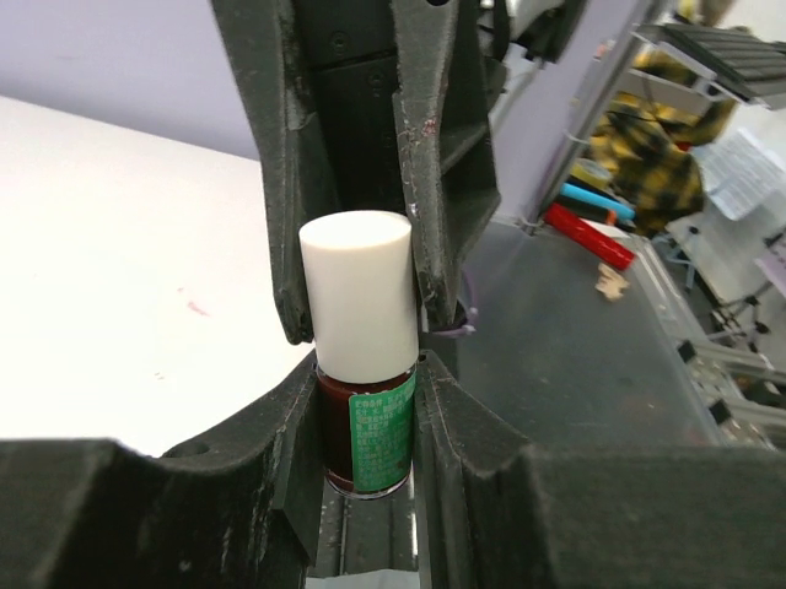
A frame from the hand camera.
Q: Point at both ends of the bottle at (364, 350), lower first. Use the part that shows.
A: (364, 498) and (364, 211)
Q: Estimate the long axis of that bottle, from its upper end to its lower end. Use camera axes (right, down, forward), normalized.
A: [-0.02, 0.94, 0.35]
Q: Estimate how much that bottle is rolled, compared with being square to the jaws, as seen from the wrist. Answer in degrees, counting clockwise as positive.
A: 2
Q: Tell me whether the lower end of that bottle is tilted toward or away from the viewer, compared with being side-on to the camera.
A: away from the viewer
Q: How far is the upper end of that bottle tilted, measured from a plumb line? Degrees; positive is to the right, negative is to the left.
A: -20
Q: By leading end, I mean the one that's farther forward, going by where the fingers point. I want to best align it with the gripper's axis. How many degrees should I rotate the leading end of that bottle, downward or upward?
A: turn it 61° downward
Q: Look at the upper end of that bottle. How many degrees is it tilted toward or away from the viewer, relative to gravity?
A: 20° away from the viewer
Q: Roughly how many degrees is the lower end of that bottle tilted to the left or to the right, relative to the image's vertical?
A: 0°
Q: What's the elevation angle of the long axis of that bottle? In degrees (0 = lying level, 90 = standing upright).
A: 63°
